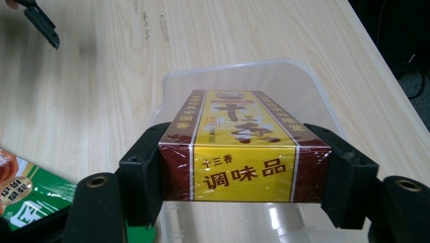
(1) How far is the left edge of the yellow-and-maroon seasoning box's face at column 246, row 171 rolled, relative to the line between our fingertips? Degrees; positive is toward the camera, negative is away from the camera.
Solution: 0
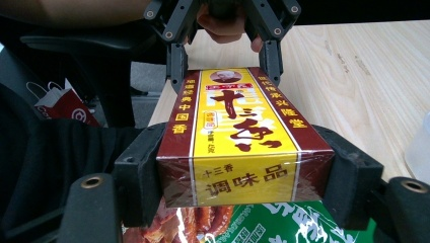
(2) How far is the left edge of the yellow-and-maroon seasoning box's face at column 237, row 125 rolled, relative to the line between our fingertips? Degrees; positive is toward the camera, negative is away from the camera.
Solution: -2
